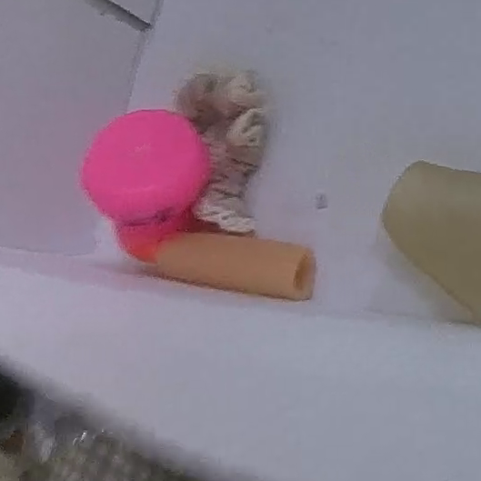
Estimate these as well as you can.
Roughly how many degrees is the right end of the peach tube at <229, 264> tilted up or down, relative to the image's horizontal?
7° down
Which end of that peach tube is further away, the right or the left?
the left end
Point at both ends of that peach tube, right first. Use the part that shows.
<315, 274> and <145, 254>
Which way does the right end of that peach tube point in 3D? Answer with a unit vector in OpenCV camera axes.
[0.91, 0.09, -0.41]
